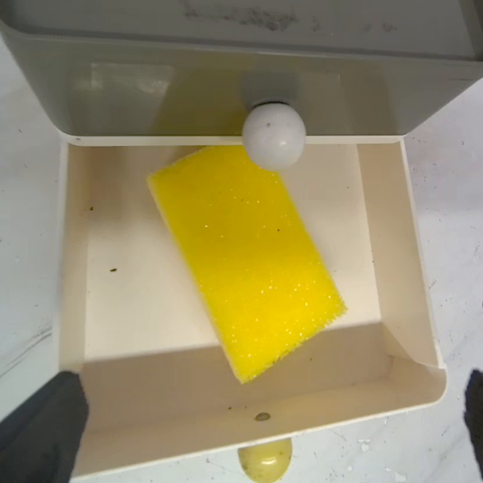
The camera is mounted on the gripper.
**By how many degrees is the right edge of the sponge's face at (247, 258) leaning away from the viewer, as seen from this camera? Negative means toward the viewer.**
10

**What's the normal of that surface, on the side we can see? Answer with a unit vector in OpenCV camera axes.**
x=0.16, y=-0.11, z=-0.98

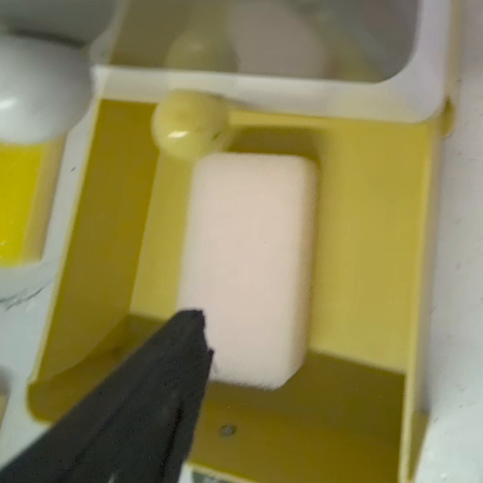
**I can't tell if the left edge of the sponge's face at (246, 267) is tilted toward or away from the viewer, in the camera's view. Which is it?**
away

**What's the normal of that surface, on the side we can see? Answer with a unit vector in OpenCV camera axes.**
x=-0.51, y=0.06, z=-0.86

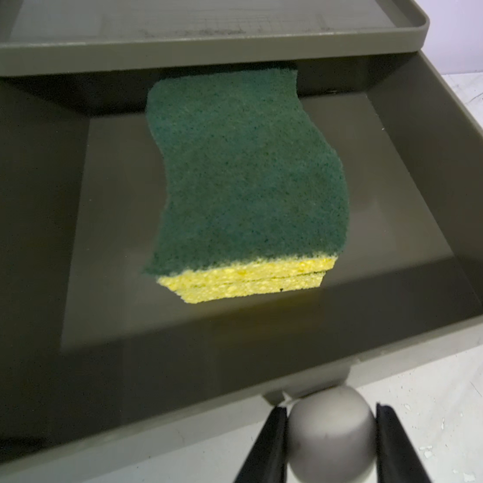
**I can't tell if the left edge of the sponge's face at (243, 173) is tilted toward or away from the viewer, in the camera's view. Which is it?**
away

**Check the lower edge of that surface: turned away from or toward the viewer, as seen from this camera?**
toward

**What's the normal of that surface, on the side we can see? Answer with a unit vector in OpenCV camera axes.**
x=-0.18, y=-0.50, z=-0.85

